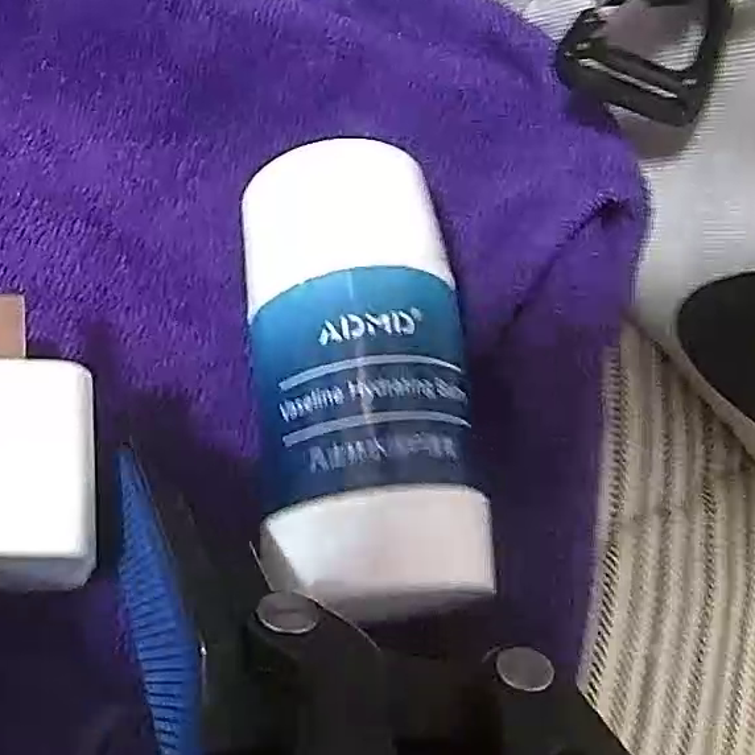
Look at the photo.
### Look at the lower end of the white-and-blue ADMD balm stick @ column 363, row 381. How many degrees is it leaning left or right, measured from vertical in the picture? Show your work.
Ends: lower column 391, row 623; upper column 312, row 142
Result: Right by 9°

